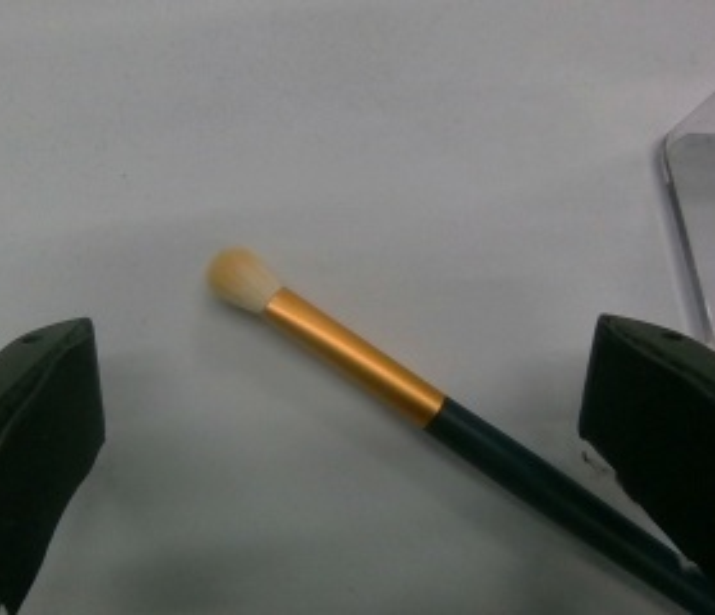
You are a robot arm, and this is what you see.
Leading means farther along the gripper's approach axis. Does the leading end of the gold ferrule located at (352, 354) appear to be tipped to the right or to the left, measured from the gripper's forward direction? left
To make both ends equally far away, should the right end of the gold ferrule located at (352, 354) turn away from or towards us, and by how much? turn it 2 degrees away from us
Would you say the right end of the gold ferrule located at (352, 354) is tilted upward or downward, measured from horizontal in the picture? down
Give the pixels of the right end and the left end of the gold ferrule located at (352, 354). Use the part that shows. (437, 413) and (271, 299)
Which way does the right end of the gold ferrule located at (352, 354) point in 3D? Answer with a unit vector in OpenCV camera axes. x=0.83, y=0.56, z=-0.07
